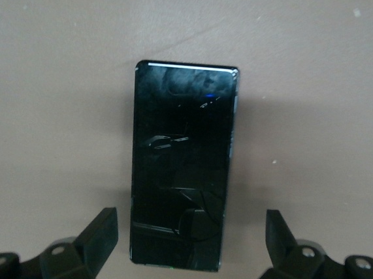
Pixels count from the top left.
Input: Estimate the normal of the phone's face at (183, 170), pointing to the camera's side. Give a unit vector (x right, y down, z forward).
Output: (-0.10, 0.23, -0.97)
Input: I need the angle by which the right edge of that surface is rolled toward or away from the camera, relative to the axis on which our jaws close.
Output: 1 deg toward the camera.
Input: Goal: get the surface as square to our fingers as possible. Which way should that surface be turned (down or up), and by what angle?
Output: Turn it 3 deg up.
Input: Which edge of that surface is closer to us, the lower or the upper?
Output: The upper edge.
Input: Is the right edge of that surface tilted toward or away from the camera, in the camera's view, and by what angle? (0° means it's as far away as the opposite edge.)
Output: 7 deg toward the camera.
